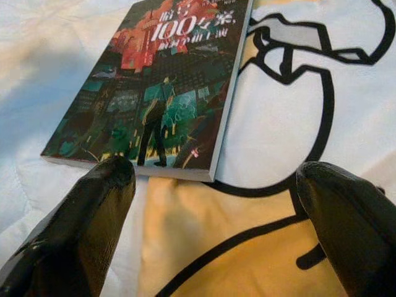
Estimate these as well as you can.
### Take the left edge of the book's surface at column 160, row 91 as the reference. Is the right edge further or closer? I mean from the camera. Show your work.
Normal (right, down, forward): x=-0.34, y=-0.51, z=-0.79
Result: closer

